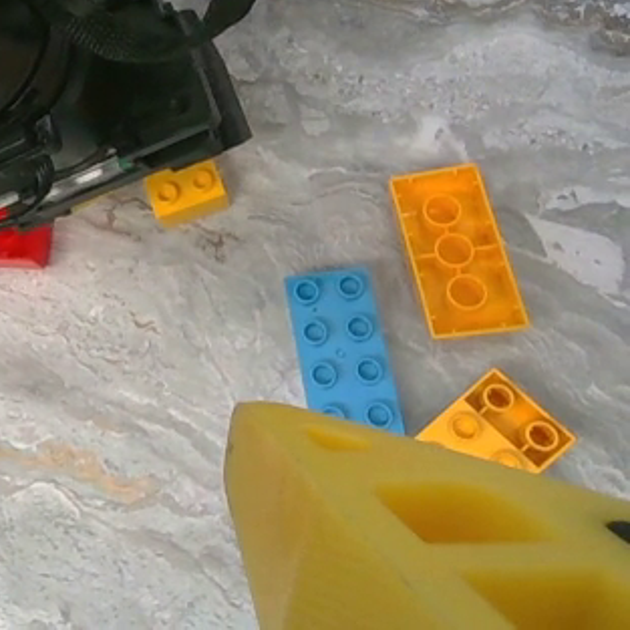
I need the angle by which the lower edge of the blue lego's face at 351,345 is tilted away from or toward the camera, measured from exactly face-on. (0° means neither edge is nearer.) toward by 6 deg
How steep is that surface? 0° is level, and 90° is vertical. 4 deg
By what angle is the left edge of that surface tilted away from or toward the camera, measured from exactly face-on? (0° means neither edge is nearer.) away by 3 deg
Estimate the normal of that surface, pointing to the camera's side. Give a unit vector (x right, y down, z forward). x=-0.08, y=-0.14, z=-0.99
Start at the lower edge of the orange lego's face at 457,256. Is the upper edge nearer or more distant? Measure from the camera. more distant
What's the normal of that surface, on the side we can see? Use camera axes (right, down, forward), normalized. x=-0.09, y=-0.19, z=-0.98
